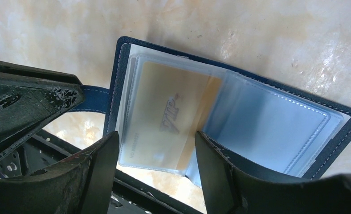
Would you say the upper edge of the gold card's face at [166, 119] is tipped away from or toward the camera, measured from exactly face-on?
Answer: Toward the camera.
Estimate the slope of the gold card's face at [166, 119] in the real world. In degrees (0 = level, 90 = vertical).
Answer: 27°.
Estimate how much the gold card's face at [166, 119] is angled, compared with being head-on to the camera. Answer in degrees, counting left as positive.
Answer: -4
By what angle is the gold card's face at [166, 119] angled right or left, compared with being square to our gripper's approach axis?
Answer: 2° right.
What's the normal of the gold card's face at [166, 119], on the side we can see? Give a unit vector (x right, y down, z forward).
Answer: x=0.10, y=0.45, z=-0.89
